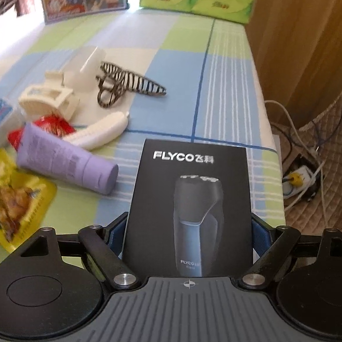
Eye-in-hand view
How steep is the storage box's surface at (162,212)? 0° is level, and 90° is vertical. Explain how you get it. Normal (right, down, forward): [-0.08, -0.53, -0.84]
Up: [0.01, -0.48, -0.88]
Result: 6°
